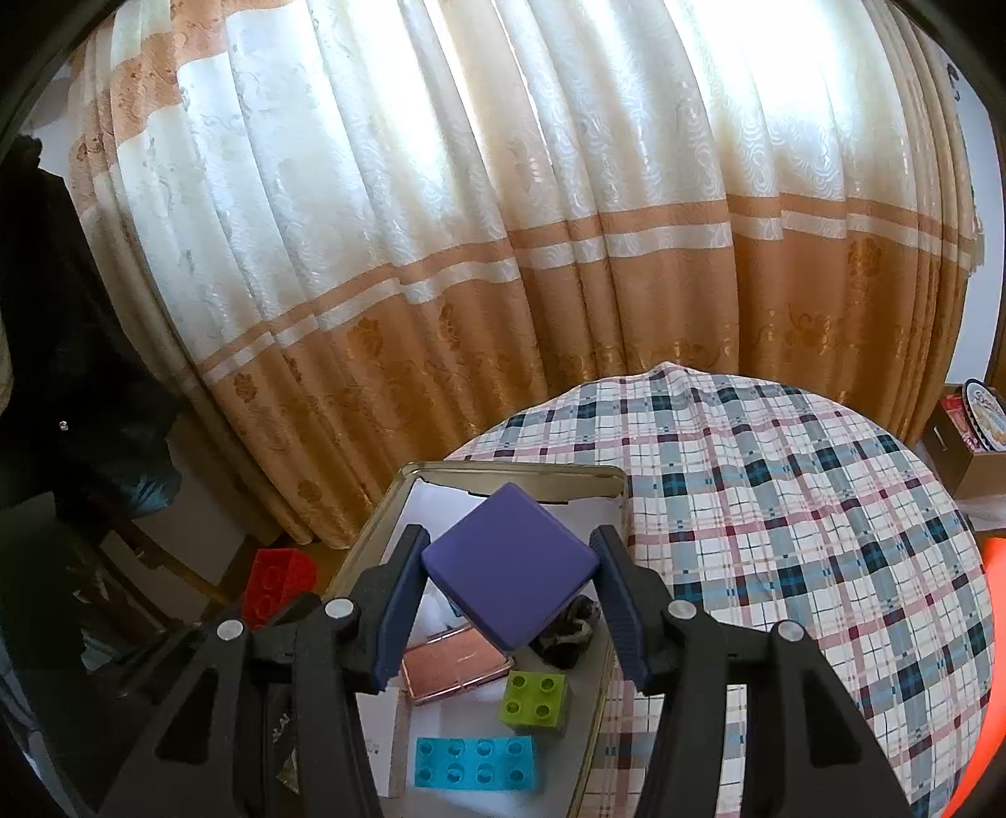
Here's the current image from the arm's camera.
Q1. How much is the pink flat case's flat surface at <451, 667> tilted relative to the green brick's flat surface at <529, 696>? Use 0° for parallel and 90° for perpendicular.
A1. 5°

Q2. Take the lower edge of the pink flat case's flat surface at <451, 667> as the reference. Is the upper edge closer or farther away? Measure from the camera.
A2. Farther away

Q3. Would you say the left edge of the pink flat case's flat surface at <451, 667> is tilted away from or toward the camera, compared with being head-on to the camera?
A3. Away

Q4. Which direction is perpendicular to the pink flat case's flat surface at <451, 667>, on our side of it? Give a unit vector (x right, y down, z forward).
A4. [-0.21, -0.76, -0.61]

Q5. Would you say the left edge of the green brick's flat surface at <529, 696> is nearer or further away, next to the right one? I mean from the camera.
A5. Further away

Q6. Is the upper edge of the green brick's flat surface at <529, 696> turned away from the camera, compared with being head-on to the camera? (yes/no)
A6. Yes

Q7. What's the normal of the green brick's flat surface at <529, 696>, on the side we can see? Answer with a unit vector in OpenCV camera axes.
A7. [-0.25, -0.80, -0.55]

